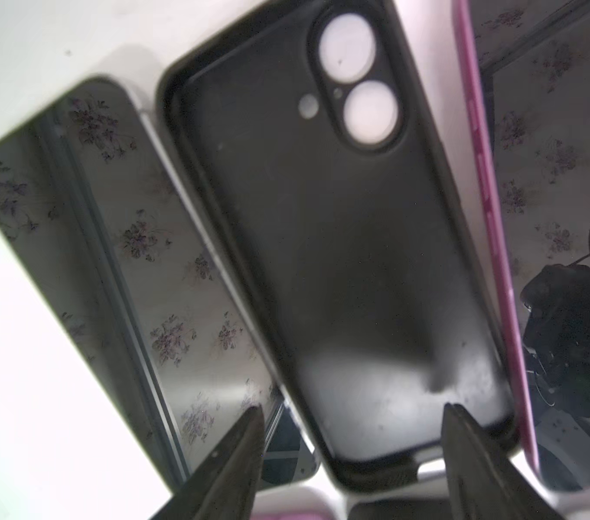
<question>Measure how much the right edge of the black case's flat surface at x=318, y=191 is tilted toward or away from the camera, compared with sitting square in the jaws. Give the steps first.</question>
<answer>Normal (right, down, forward): x=-0.26, y=0.21, z=-0.94
Line between the fingertips: x=0.98, y=0.00, z=-0.19
Result: 4° toward</answer>
